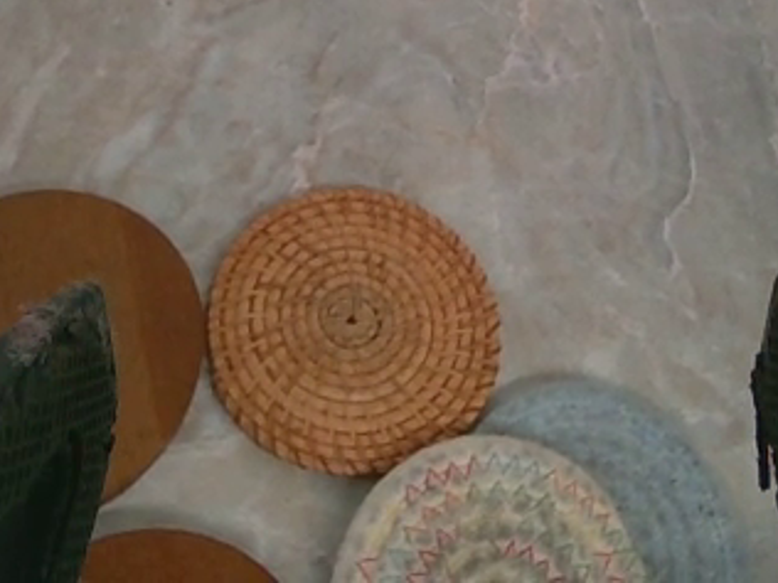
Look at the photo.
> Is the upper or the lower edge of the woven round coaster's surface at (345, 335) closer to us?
Lower.
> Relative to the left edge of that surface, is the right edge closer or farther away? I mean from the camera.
Farther away.
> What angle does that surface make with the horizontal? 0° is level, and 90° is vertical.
1 degree.
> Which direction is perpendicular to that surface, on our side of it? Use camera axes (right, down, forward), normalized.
(0.18, -0.40, -0.90)
